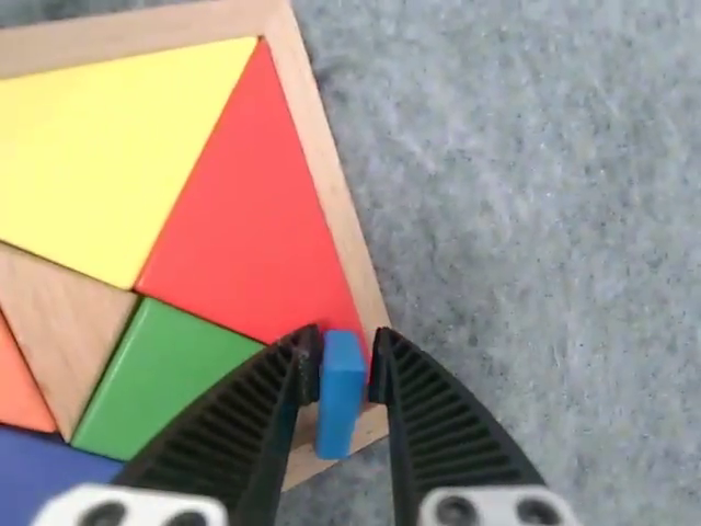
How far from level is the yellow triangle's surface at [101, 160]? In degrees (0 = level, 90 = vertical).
3°.

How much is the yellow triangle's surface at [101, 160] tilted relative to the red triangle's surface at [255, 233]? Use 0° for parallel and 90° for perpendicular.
2°.

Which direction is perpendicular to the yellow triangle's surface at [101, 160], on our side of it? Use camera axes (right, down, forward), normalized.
(0.42, -0.02, -0.91)

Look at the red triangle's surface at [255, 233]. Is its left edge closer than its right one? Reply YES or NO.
YES

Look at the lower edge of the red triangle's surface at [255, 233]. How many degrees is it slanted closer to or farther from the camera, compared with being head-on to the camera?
3° closer.

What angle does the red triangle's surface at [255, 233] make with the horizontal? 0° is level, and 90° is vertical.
3°.

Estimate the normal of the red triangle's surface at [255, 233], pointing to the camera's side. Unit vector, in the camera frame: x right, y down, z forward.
(0.43, 0.00, -0.90)

